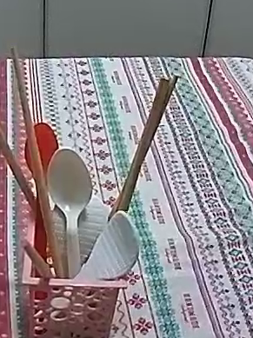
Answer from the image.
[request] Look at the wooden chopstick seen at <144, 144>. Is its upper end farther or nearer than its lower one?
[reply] Nearer
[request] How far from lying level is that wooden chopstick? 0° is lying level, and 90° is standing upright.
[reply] 65 degrees
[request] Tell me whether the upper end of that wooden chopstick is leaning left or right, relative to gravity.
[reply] Right
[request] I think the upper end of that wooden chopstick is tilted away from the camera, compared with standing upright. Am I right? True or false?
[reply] True
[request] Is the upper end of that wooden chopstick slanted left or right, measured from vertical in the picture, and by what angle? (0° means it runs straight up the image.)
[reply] Right by 20 degrees
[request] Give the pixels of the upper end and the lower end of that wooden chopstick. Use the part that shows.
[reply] <170, 73> and <117, 215>
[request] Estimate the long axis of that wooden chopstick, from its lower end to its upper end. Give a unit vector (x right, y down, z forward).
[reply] x=0.33, y=-0.90, z=-0.26
